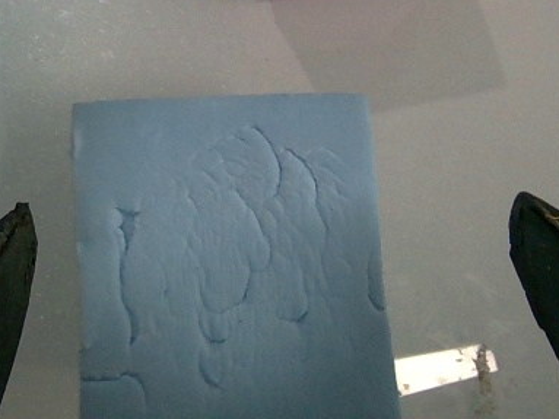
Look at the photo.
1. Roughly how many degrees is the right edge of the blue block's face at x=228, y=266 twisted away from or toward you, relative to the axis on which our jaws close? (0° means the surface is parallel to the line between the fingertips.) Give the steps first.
Normal (right, down, forward): x=0.16, y=-0.11, z=-0.98
Line between the fingertips: x=0.99, y=0.01, z=0.15
Result: 1° away from me.
